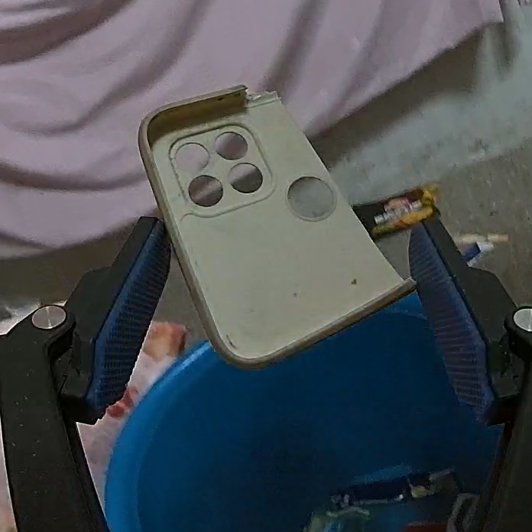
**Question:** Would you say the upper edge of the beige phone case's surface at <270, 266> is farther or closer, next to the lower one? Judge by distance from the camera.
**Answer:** Farther.

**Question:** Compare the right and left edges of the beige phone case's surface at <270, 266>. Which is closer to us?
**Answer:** Left.

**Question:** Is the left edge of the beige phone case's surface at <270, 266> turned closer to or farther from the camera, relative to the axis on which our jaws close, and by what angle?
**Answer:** 10 deg closer.

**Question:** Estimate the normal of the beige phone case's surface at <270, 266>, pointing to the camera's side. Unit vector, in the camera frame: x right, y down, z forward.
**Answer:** [0.15, -0.48, -0.86]

